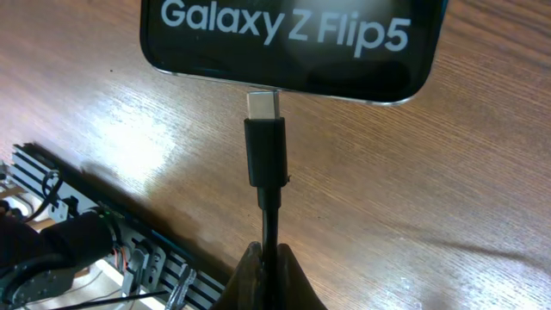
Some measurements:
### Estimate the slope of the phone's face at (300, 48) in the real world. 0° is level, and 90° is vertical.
9°

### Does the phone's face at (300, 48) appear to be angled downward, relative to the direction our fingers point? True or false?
False

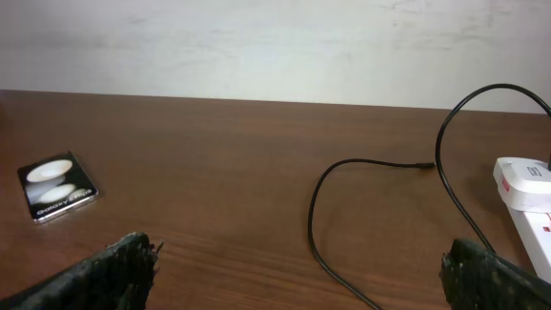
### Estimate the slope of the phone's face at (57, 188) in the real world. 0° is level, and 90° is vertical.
1°

